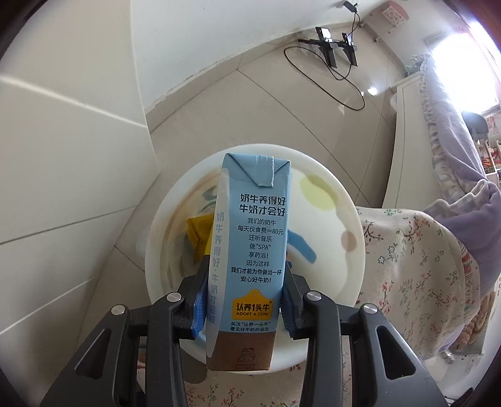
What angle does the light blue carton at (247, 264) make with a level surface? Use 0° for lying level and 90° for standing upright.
1 degree

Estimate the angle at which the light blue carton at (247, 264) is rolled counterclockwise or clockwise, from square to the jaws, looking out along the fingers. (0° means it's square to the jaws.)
clockwise by 5 degrees

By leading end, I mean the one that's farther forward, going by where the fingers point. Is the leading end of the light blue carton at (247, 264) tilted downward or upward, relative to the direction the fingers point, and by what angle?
upward by 69 degrees

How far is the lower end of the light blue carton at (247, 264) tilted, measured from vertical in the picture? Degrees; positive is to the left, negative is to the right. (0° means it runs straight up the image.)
5

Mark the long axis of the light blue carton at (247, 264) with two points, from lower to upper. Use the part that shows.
(236, 372) and (256, 154)

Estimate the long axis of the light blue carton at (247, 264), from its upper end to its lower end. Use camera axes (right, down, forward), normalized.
[-0.08, 0.99, -0.14]

